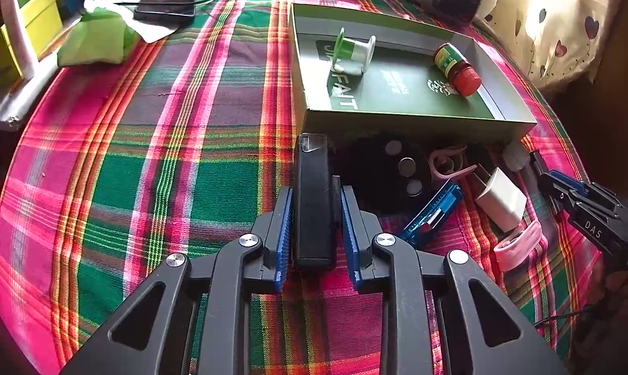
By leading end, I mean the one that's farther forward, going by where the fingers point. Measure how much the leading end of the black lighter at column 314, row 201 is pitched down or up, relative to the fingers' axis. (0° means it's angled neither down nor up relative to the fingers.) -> up by 39°
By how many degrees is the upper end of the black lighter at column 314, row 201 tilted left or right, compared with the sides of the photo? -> left by 1°
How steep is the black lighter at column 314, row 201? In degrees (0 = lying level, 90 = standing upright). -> 3°
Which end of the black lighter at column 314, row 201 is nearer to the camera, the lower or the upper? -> the lower end
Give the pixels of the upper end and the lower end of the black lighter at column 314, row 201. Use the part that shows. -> column 313, row 133 and column 314, row 267
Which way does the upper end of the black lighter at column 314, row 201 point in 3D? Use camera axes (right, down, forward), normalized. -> [-0.01, -0.93, 0.38]
